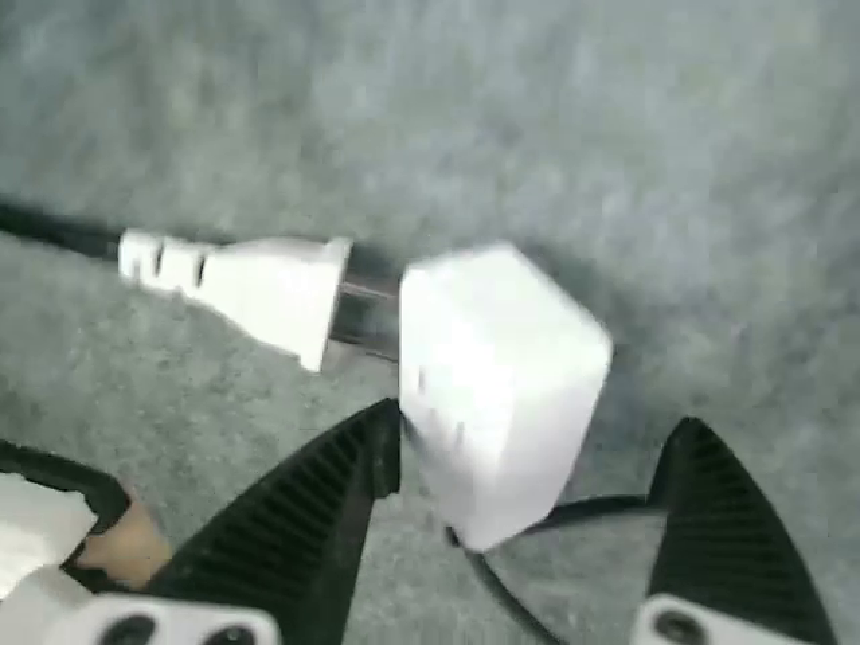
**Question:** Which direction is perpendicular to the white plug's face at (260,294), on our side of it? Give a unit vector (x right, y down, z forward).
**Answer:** [-0.33, 0.39, -0.86]

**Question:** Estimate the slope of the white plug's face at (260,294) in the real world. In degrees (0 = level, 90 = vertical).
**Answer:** 13 degrees.

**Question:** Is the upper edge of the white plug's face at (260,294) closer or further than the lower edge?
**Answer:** Closer.

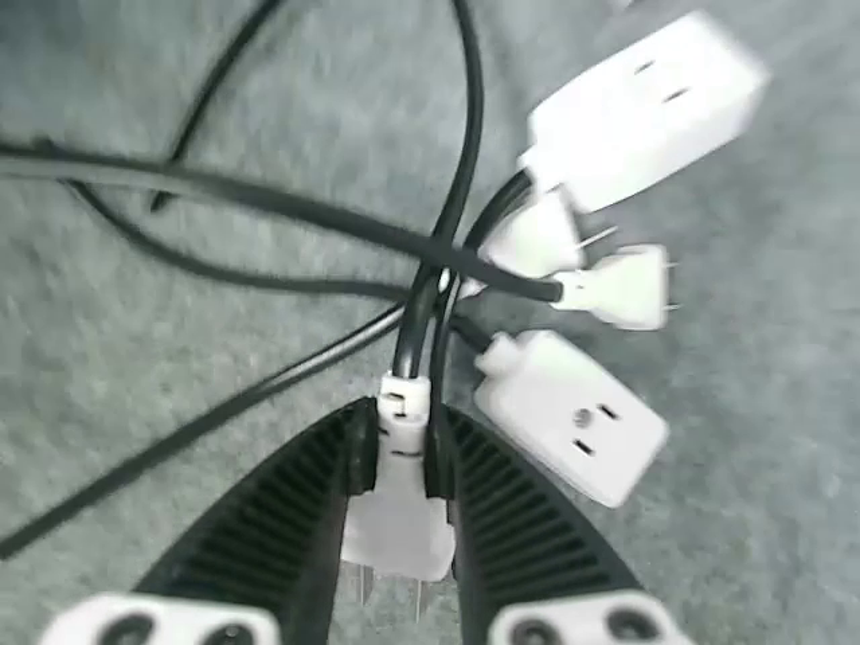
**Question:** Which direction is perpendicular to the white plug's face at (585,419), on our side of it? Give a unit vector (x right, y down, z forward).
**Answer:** [0.20, -0.02, -0.98]

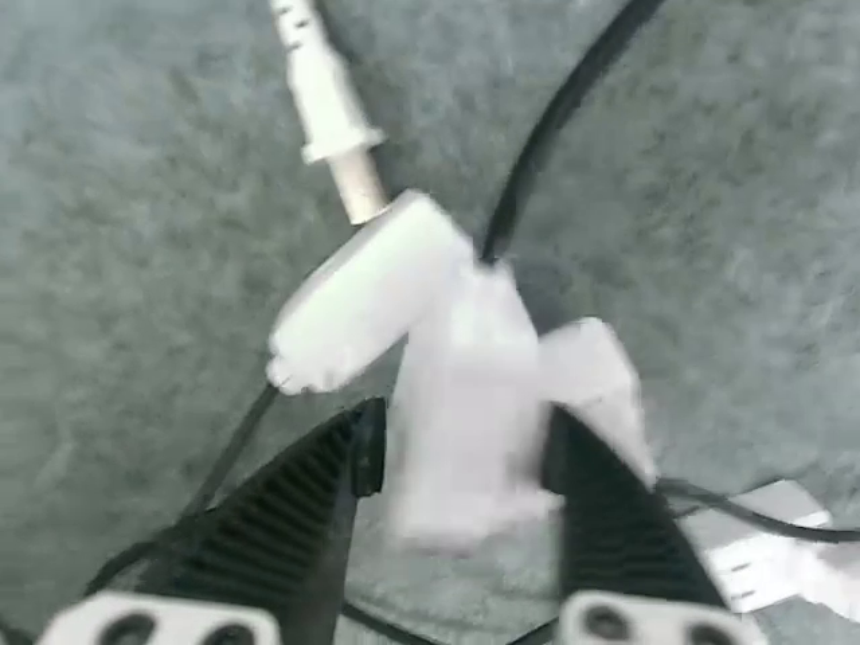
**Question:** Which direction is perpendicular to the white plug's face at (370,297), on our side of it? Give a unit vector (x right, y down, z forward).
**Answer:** [0.14, 0.32, -0.94]

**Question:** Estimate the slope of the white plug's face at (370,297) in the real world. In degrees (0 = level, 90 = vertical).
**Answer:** 1 degree.

